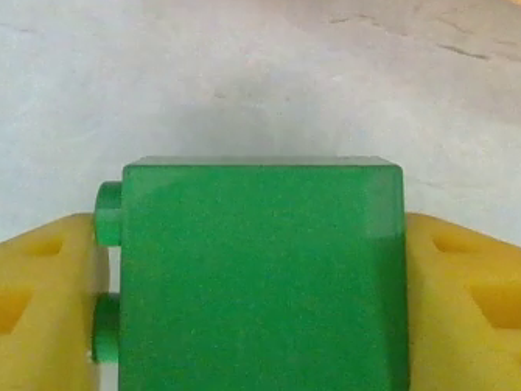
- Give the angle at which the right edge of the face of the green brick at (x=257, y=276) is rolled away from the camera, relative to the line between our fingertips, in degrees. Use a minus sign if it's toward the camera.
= 0
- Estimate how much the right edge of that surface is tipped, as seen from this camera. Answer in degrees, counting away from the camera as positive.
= 1
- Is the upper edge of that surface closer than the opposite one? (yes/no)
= yes
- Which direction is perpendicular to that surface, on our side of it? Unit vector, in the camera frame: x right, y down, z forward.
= x=0.02, y=0.11, z=-0.99
